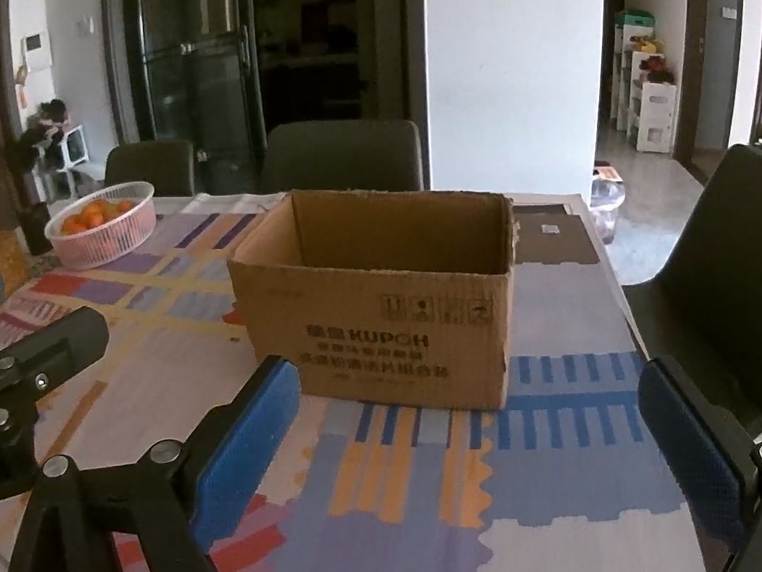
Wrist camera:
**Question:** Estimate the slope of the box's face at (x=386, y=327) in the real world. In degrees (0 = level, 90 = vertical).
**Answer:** 89°

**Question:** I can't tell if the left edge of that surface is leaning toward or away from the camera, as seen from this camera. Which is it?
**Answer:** away

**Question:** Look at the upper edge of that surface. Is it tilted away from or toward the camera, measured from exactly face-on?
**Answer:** toward

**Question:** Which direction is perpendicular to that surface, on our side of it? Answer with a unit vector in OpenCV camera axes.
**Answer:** (-0.24, 0.58, -0.78)

